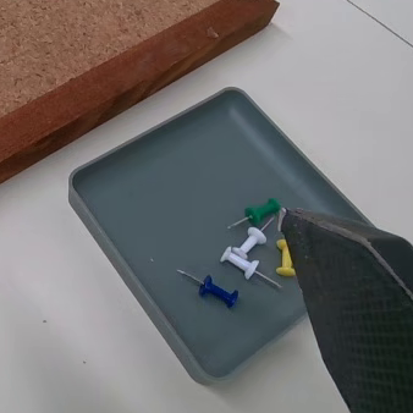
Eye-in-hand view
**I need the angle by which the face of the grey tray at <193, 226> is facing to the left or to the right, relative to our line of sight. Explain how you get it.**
Normal (right, down, forward): (0.31, -0.39, -0.87)
Result: right by 18 degrees

